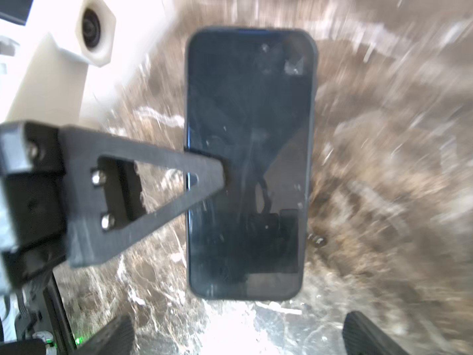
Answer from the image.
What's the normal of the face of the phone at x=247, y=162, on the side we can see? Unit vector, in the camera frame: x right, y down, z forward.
x=0.00, y=0.06, z=-1.00
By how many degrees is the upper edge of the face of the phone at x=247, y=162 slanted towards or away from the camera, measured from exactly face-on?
0°.
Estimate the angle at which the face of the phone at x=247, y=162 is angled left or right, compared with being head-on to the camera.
Right by 2°.
